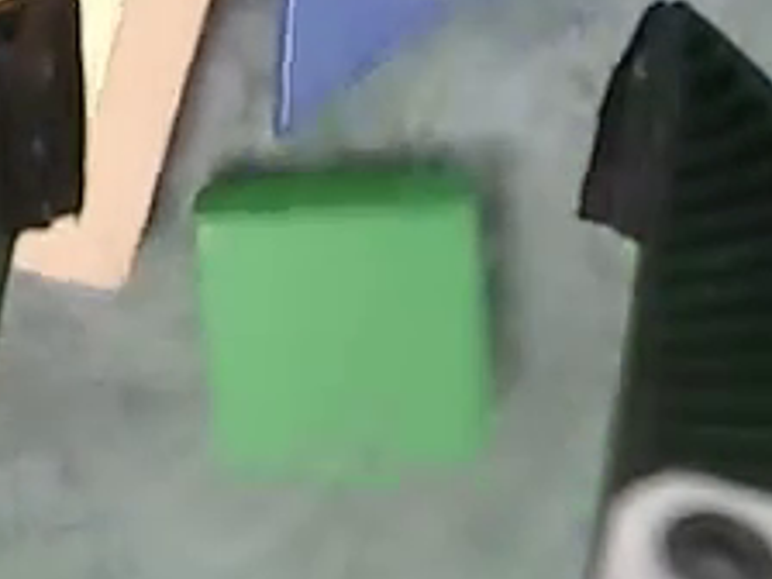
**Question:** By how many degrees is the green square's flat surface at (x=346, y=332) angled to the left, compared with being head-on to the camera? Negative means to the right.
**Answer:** 3

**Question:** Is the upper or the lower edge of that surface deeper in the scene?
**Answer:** Lower.

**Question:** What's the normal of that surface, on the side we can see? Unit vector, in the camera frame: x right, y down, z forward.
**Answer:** (-0.03, 0.56, -0.83)

